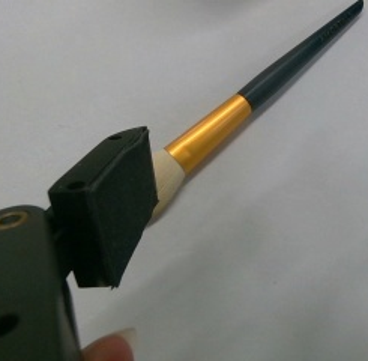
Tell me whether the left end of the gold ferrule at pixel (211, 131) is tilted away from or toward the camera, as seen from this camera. Toward.
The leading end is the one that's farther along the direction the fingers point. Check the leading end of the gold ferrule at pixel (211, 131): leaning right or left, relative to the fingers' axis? Right.
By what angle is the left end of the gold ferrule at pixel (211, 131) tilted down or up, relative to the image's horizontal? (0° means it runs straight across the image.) Down by 40°.
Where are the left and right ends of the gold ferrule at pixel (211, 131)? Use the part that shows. (175, 161) and (246, 101)
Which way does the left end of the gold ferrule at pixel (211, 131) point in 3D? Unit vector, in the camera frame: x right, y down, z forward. (-0.74, 0.65, -0.16)
